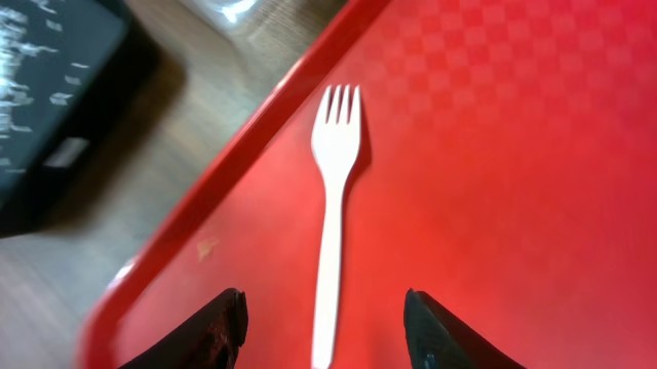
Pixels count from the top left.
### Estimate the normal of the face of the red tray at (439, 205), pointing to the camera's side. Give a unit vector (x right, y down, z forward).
x=-0.13, y=-0.13, z=-0.98

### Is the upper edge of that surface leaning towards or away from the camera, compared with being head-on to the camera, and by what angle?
4 degrees away

